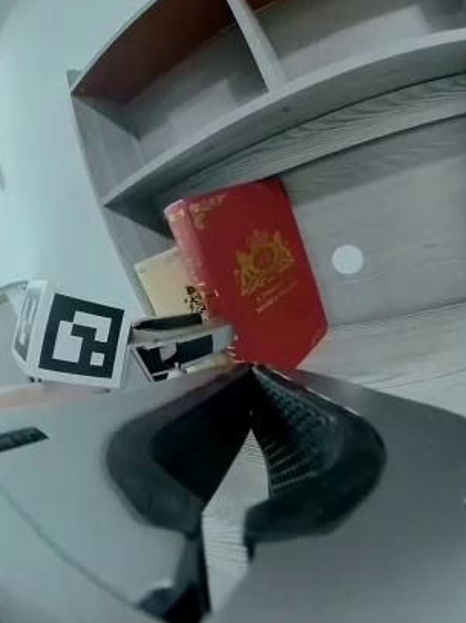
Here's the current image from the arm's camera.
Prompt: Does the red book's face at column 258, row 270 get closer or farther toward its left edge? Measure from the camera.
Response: closer

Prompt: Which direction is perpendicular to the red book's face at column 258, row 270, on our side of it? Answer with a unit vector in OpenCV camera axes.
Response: [0.57, 0.12, -0.81]

